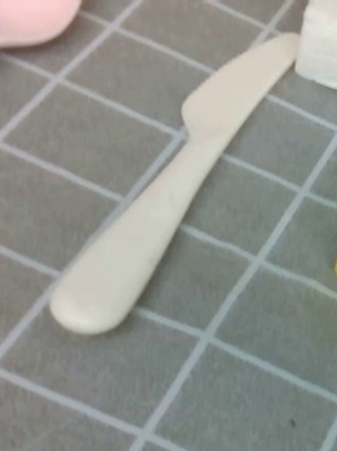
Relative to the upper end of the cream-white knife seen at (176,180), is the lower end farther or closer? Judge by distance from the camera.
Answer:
closer
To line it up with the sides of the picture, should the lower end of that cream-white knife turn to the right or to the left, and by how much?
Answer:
turn it right by 33 degrees
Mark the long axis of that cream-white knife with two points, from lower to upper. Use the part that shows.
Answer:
(76,334) and (278,20)
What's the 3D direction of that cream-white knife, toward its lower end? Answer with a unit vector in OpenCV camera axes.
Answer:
(-0.38, 0.61, -0.69)
